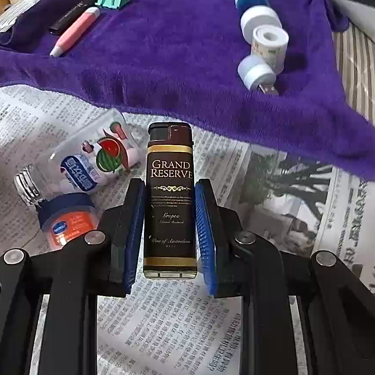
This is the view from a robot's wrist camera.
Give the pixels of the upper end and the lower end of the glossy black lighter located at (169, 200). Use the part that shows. (168, 121) and (171, 278)
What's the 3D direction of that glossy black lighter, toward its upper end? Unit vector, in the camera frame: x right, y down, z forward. x=-0.04, y=-0.94, z=0.34
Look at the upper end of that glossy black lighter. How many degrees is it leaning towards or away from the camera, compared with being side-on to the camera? Away by 19°.
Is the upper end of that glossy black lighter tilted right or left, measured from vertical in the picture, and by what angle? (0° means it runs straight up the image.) Left by 1°.
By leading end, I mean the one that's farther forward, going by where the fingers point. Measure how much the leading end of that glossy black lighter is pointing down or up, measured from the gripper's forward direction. Up by 40°.
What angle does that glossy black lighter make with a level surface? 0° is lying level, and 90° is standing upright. 3°.
